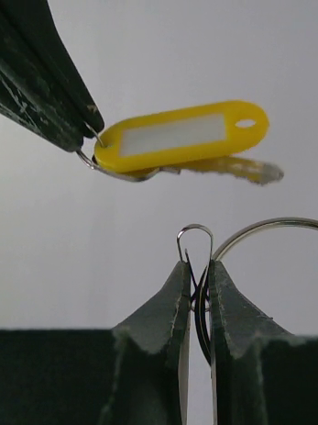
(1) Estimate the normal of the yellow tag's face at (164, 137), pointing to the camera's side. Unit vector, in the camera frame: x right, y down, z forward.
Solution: x=-0.34, y=-0.52, z=-0.78
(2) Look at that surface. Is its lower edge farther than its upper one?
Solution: Nope
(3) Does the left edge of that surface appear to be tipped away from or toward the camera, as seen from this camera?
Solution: Away from the camera
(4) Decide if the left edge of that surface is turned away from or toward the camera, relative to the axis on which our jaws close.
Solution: Away from the camera
